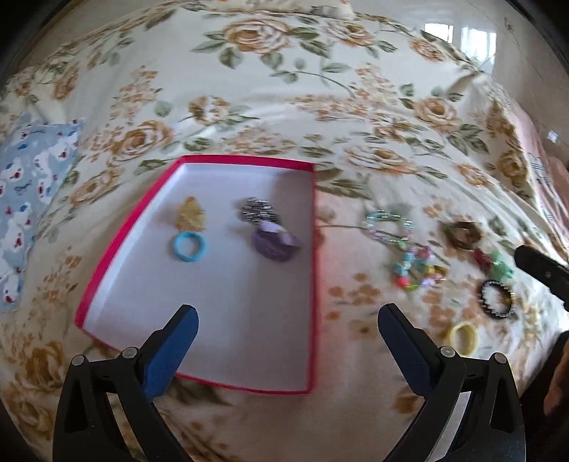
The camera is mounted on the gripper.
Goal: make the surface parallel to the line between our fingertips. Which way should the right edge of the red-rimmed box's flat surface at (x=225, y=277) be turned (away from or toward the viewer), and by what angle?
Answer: turn it 2 degrees toward the viewer
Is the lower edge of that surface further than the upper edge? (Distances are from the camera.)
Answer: no
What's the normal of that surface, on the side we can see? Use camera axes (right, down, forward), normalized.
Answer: (0.03, -0.69, -0.72)
